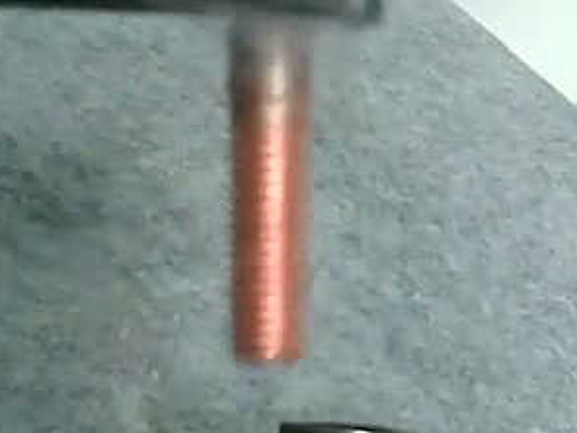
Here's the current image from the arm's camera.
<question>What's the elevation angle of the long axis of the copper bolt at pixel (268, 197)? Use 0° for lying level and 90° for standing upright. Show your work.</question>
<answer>Ends: upper (270, 20); lower (266, 362)
Axis, lower to upper (right, down, forward): [0.02, -1.00, 0.04]
Up: [0.34, -0.73, -0.59]
Result: 46 degrees</answer>
